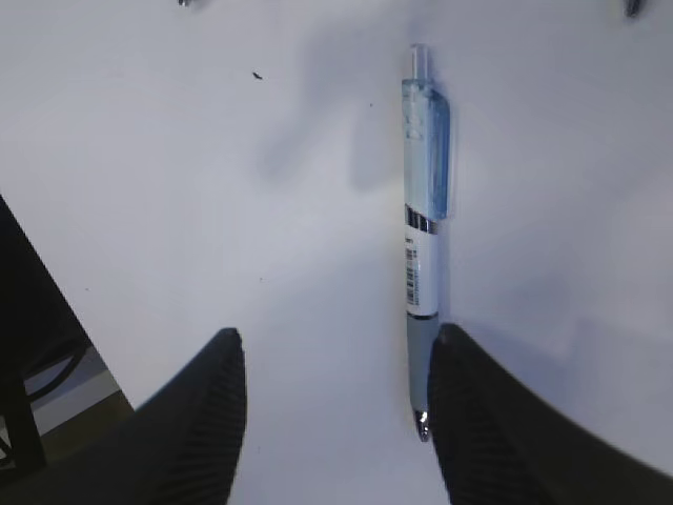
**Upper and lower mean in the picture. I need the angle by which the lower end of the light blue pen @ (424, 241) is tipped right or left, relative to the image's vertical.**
2° left

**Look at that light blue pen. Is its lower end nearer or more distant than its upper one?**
more distant

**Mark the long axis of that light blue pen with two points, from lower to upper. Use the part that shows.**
(418, 440) and (430, 44)

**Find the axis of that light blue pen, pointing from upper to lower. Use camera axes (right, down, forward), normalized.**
x=0.01, y=0.96, z=0.29

